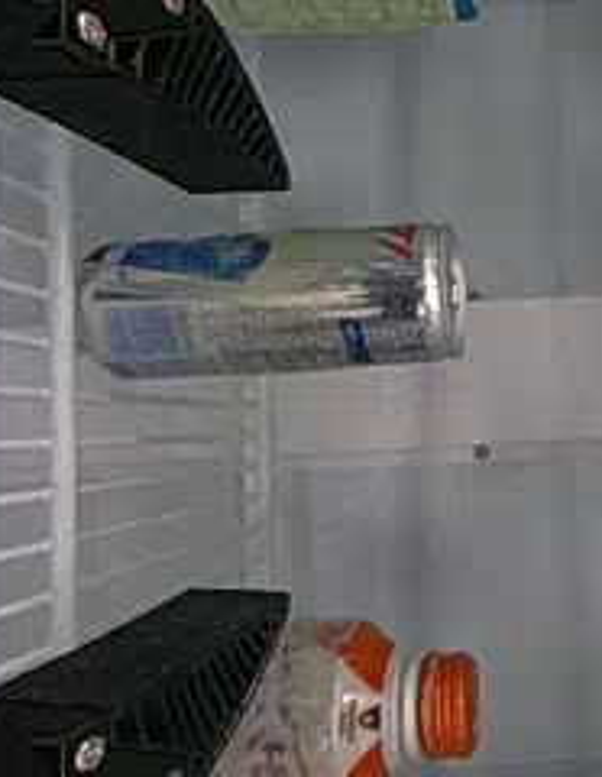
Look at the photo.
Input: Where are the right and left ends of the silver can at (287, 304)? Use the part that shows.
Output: (465, 296) and (78, 315)
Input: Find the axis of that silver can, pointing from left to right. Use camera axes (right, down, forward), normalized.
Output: (0.95, -0.05, -0.31)
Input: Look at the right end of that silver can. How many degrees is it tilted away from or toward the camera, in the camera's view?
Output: 20° toward the camera
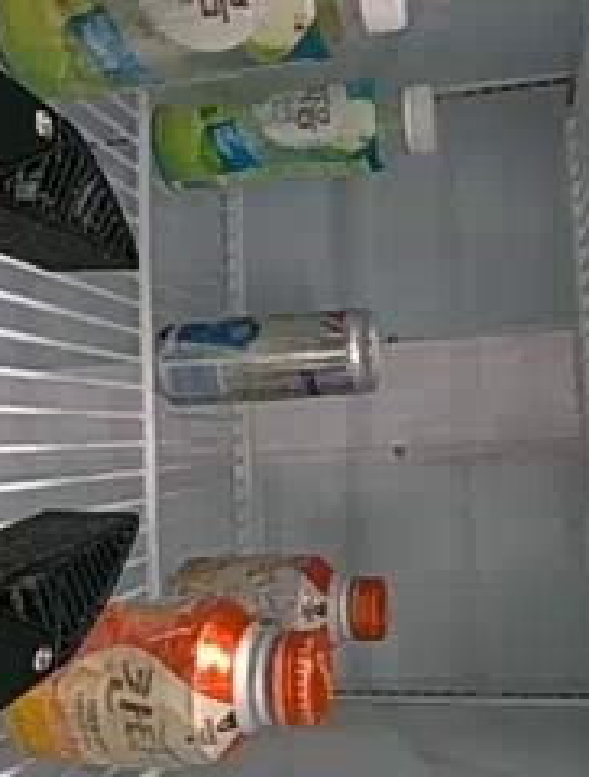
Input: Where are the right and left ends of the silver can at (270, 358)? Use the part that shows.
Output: (377, 350) and (158, 367)
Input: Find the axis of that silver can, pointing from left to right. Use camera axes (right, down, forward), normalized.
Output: (0.96, -0.06, -0.27)
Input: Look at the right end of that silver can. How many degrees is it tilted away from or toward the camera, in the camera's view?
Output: 18° toward the camera
